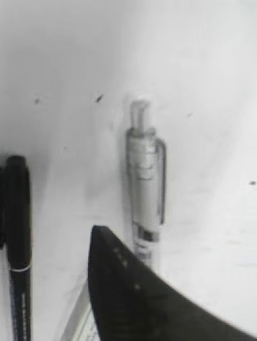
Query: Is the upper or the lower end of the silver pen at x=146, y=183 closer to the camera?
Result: Upper
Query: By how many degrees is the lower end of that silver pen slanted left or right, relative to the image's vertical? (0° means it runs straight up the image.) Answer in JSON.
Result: {"direction": "right", "degrees": 3}
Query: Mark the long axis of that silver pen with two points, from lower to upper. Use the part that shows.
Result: x=150, y=271 and x=142, y=100
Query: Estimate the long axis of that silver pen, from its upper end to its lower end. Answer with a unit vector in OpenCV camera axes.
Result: (0.05, 0.89, 0.45)
